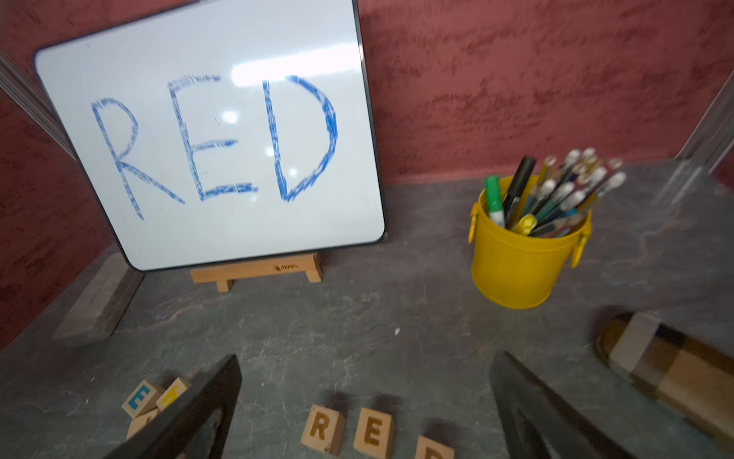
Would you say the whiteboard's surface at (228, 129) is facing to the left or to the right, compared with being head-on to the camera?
Left
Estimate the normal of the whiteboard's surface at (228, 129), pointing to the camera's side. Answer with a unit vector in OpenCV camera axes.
x=-0.08, y=0.36, z=-0.93
